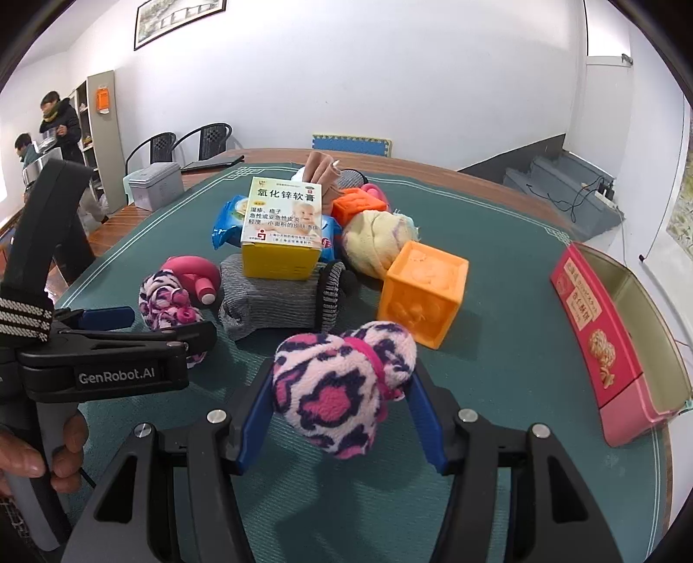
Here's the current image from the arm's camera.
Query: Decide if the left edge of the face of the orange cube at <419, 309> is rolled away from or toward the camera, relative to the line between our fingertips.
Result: Away.
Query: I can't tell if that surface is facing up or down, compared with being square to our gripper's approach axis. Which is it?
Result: Down.
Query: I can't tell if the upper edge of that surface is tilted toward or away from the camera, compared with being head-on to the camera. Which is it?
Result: Toward.
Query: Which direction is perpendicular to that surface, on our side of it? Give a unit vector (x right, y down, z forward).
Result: [-0.44, 0.54, -0.72]
